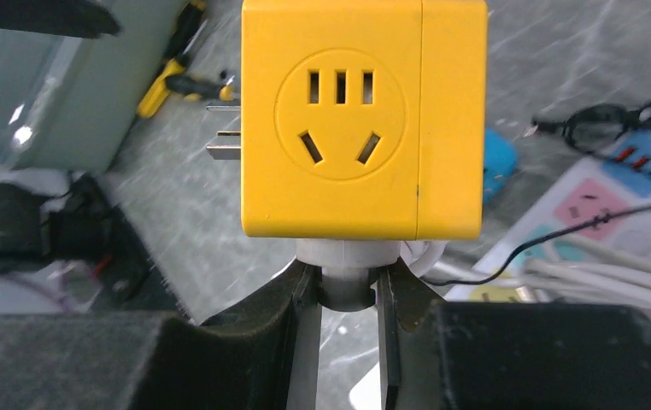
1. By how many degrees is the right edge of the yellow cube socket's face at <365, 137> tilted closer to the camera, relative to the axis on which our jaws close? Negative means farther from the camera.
1
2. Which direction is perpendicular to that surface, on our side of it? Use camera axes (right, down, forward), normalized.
(-0.14, 0.07, -0.99)
